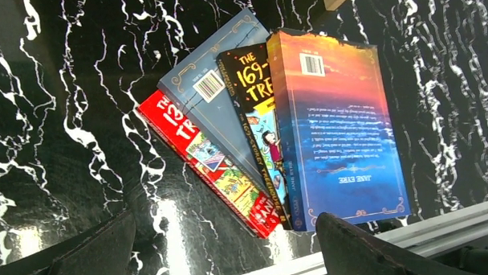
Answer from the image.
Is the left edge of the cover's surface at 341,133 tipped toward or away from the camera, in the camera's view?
Toward the camera
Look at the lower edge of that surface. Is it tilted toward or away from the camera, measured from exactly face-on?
Toward the camera
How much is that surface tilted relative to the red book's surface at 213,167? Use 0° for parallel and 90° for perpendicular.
10 degrees
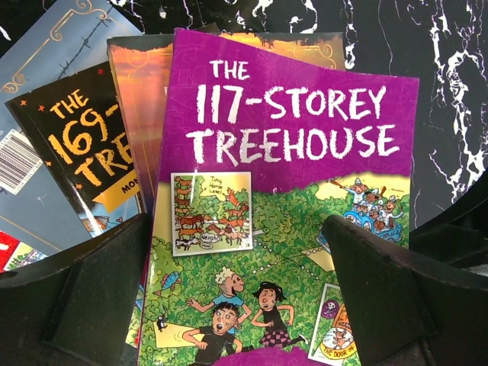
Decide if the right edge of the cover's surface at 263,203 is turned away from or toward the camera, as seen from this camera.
Away from the camera
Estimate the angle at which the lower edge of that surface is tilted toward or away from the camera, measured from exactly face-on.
4 degrees away from the camera
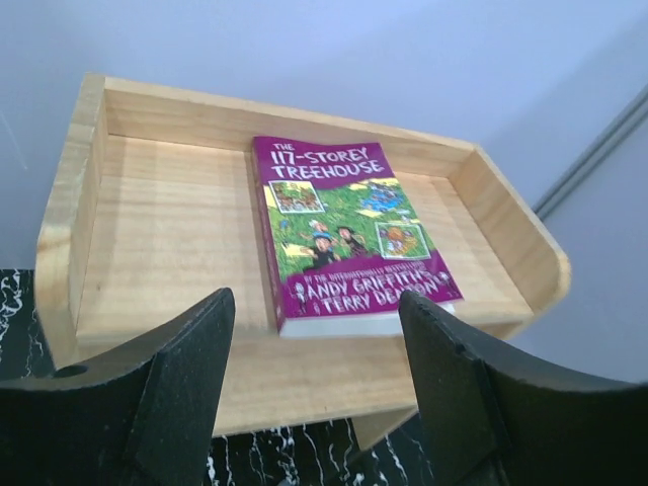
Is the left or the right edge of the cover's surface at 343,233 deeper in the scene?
The right edge
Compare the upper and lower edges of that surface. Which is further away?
The upper edge
